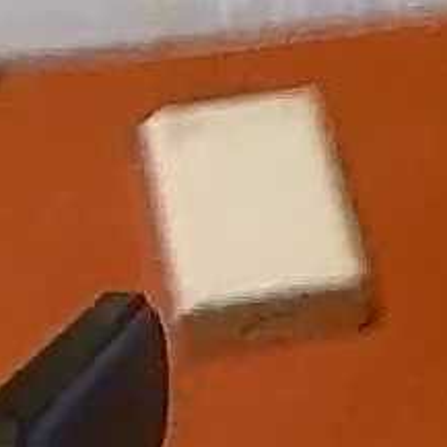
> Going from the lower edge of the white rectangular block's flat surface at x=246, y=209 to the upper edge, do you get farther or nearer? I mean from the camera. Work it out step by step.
Normal (right, down, forward): (-0.02, -0.50, -0.87)
Result: Farther
